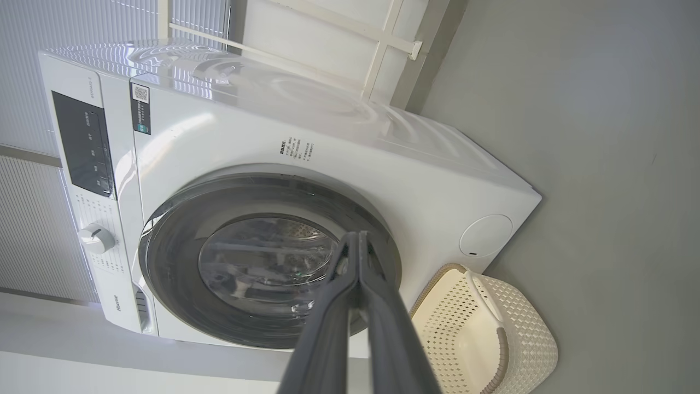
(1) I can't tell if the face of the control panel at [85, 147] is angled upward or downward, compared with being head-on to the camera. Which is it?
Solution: down
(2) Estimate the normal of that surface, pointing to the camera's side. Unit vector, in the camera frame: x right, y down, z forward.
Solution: (-0.03, 0.50, -0.87)
